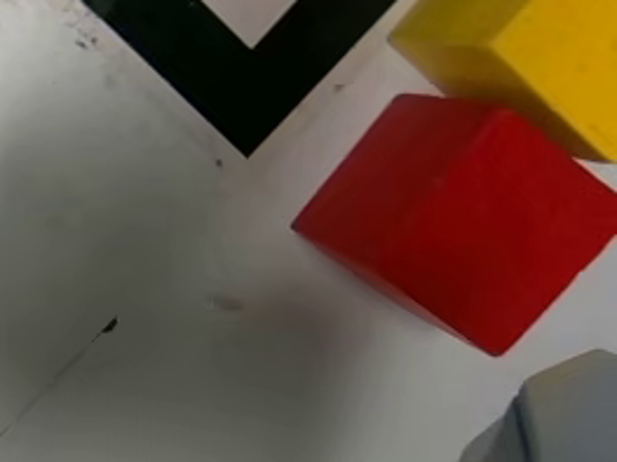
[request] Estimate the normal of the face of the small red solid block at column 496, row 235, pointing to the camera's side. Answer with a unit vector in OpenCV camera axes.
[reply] (0.42, 0.21, -0.88)
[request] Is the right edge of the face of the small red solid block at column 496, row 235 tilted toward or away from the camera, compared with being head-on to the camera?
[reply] Away.
